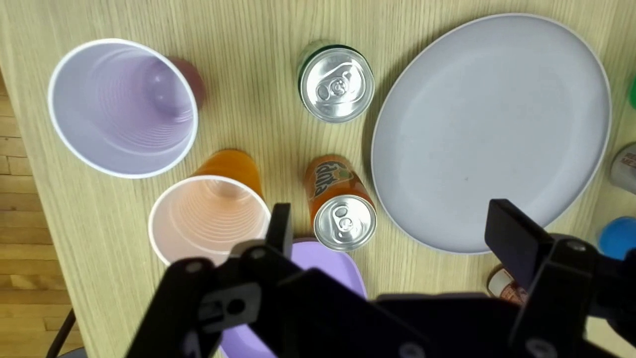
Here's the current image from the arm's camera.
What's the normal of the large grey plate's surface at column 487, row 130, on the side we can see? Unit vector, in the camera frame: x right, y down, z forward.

[0.08, 0.35, -0.93]

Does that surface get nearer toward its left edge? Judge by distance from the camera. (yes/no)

yes

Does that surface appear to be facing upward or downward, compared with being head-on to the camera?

down

